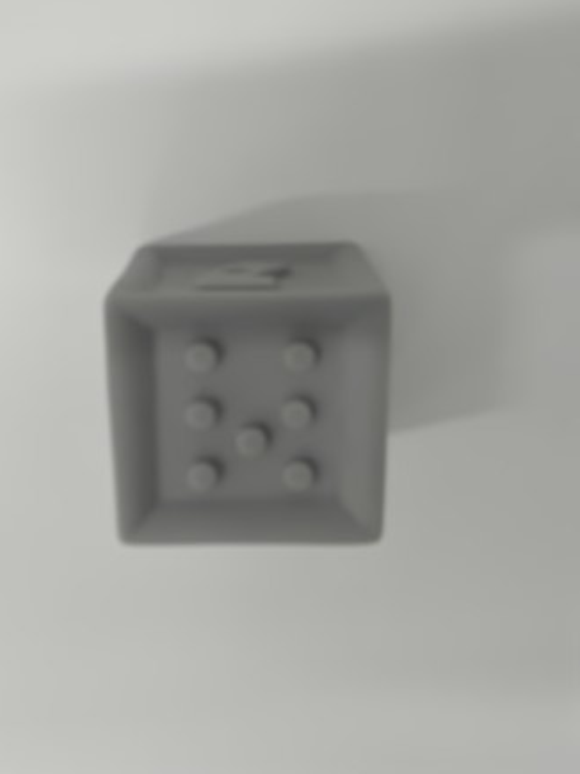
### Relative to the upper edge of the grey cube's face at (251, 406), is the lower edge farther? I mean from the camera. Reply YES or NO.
YES

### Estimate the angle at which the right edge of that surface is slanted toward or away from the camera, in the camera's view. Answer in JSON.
{"direction": "away", "degrees": 1}

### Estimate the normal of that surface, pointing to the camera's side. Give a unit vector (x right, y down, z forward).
x=0.06, y=0.40, z=-0.92

